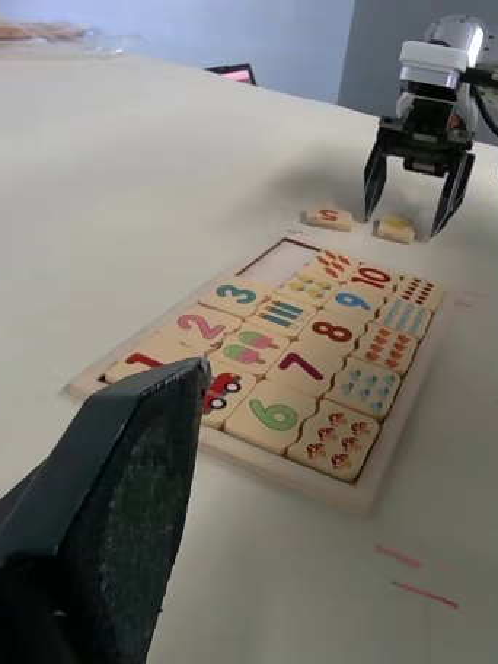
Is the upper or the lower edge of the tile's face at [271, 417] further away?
Upper

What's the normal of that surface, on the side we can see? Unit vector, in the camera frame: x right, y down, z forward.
[0.12, -0.82, -0.57]

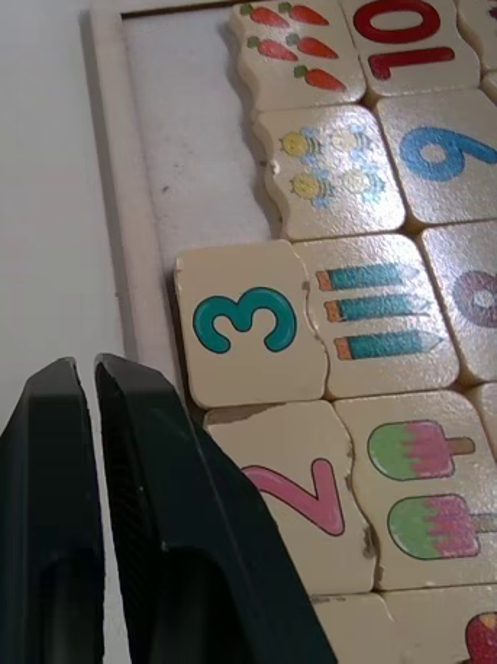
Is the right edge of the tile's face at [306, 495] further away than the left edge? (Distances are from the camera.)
Yes

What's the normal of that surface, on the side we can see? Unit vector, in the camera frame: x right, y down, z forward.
[0.25, -0.31, -0.92]

